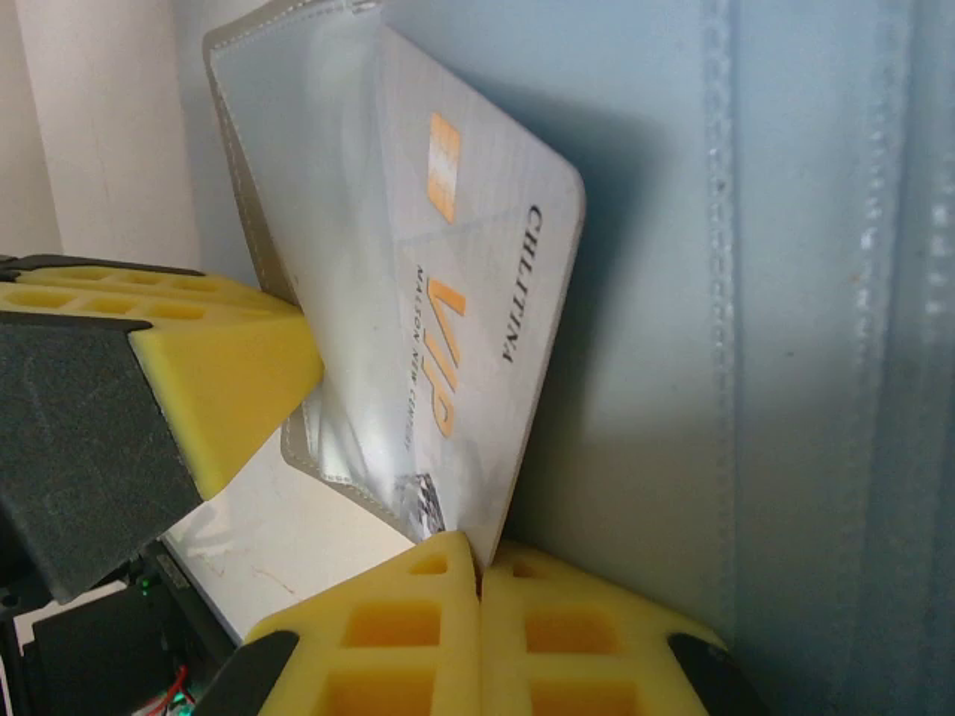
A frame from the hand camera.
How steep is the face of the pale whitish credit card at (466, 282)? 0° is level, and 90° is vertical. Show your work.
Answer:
Normal (right, down, forward): [-0.84, 0.16, -0.51]
Up: [-0.76, 0.18, -0.63]
Result: 8 degrees.
